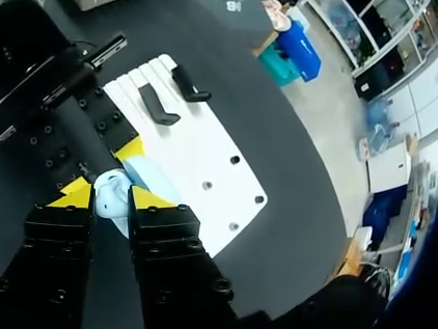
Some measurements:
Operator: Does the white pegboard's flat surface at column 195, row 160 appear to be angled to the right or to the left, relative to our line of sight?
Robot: right
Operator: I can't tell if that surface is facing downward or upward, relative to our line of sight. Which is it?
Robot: up
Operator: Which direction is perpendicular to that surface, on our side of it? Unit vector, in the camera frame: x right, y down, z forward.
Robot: x=0.50, y=-0.12, z=-0.86
